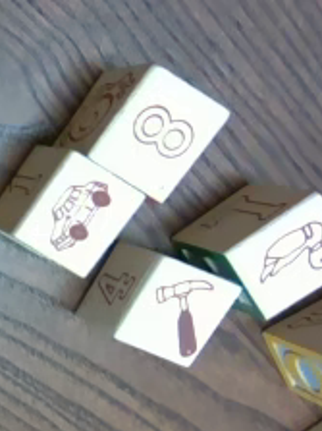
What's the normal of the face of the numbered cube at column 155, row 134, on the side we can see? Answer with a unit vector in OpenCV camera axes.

[0.52, 0.17, -0.84]

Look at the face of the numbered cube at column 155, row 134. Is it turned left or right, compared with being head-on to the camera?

right

